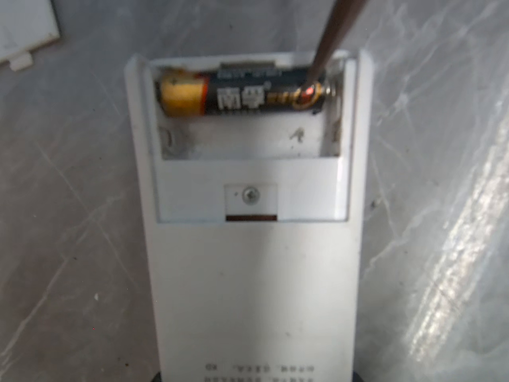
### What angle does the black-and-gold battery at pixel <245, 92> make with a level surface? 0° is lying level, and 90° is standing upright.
12 degrees

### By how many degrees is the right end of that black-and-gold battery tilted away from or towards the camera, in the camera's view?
8 degrees towards the camera

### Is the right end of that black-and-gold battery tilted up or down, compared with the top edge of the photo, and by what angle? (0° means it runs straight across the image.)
1 degree up

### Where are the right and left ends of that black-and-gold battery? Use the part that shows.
<331, 90> and <157, 94>

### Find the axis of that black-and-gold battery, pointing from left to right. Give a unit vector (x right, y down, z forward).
x=1.00, y=0.00, z=-0.10

